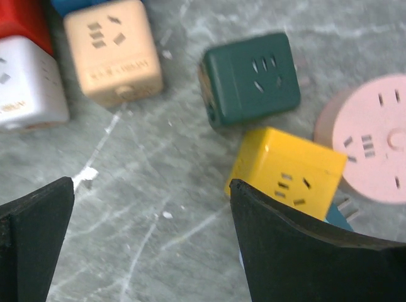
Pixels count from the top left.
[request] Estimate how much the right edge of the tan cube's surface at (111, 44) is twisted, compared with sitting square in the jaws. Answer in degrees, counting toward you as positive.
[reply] 0
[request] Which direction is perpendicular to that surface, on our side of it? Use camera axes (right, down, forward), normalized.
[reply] (0.14, 0.01, -0.99)
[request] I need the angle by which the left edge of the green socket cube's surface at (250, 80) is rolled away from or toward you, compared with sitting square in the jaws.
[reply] 2 degrees away.
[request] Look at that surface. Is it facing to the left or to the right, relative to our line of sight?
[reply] Right.
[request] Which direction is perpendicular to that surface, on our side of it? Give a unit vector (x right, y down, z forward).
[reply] (0.12, 0.03, -0.99)
